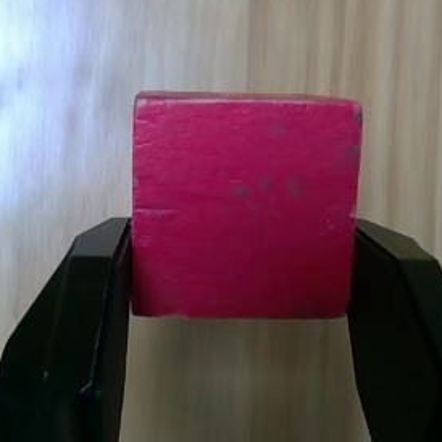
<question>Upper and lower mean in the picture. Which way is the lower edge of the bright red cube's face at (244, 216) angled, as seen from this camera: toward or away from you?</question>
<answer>away</answer>
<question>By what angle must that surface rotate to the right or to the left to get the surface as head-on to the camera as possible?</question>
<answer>turn it left by 6°</answer>
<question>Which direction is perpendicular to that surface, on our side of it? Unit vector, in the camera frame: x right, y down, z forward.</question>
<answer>(0.07, 0.20, -0.98)</answer>
